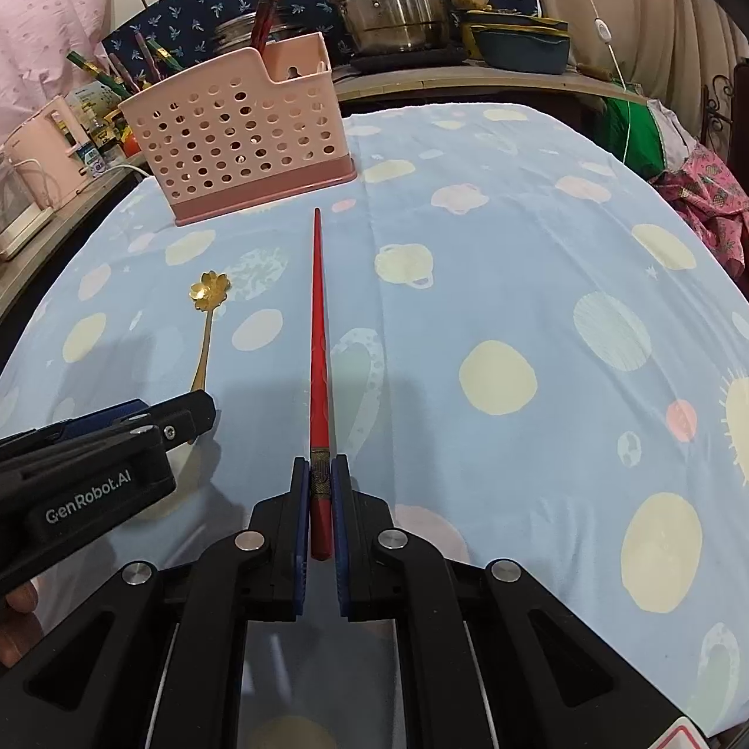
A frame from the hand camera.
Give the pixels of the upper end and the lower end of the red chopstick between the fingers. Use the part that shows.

(316, 208) and (322, 560)

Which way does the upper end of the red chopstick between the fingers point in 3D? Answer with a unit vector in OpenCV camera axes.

(-0.11, -0.74, 0.66)

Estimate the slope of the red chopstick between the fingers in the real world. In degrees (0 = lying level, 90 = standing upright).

5 deg.

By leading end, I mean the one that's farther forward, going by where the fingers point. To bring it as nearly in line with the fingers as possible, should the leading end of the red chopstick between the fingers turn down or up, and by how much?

Turn it down by 34 deg.

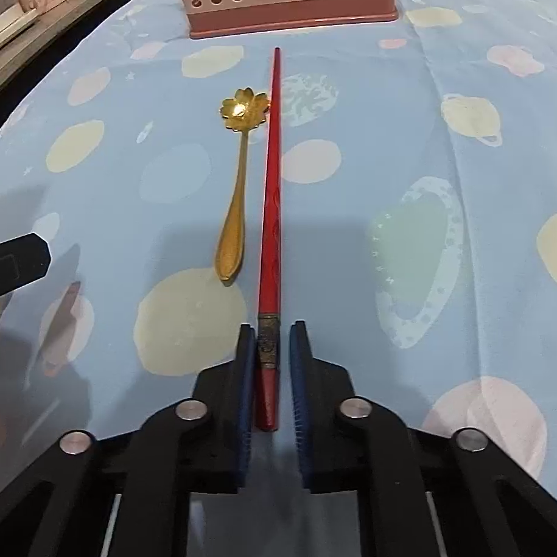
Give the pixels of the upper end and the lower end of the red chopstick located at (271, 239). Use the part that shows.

(276, 47) and (266, 430)

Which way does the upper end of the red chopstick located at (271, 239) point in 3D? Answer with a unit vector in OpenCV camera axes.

(0.01, -0.87, 0.50)

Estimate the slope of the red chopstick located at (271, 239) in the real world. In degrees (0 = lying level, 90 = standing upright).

0 deg.

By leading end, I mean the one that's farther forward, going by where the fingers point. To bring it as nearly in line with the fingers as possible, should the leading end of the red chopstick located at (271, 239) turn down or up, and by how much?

Turn it down by 40 deg.

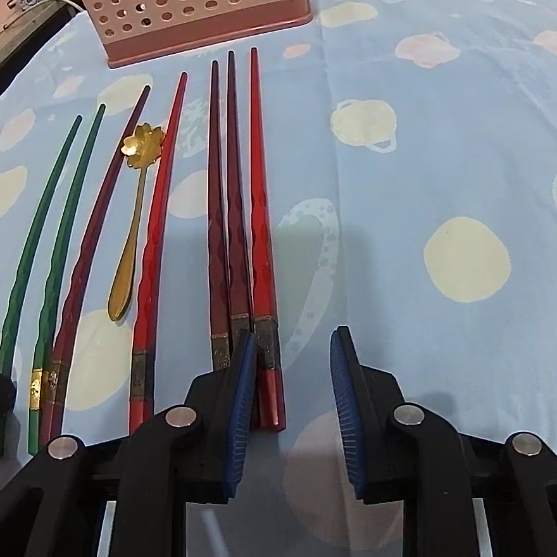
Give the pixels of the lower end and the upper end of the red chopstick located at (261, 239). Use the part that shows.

(274, 431) and (253, 47)

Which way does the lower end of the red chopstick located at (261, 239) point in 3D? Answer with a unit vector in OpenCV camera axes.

(0.07, 0.85, -0.51)

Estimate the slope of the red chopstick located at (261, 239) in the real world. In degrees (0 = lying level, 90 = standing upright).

1 deg.

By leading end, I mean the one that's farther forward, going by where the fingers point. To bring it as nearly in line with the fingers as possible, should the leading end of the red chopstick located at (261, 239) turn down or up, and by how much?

Turn it down by 39 deg.

